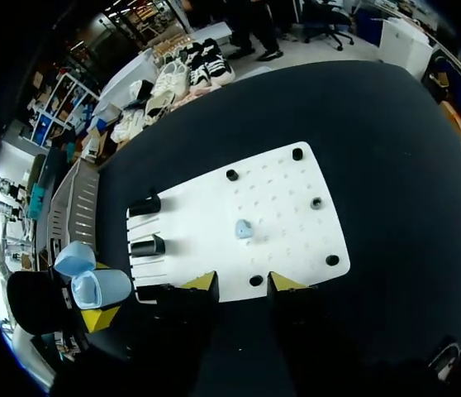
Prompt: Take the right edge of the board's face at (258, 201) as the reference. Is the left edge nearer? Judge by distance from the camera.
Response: no

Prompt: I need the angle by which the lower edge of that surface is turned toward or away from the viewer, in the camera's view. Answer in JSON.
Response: {"direction": "toward", "degrees": 15}

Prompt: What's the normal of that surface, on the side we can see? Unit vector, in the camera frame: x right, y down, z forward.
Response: [-0.35, -0.27, -0.90]

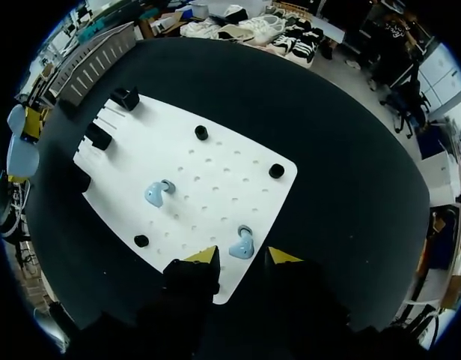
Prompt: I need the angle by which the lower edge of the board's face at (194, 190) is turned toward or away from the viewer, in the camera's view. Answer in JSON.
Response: {"direction": "toward", "degrees": 9}

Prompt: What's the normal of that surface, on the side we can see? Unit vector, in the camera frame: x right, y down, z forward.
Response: [-0.02, -0.22, -0.98]

